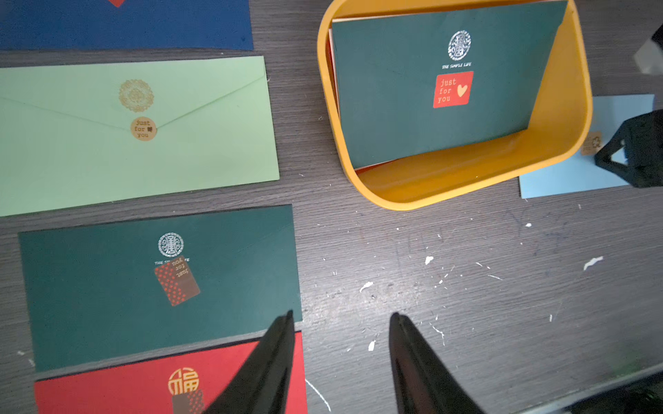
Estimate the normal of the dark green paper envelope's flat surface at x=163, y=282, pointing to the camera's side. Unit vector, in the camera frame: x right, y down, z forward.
(0.18, 0.04, -0.98)
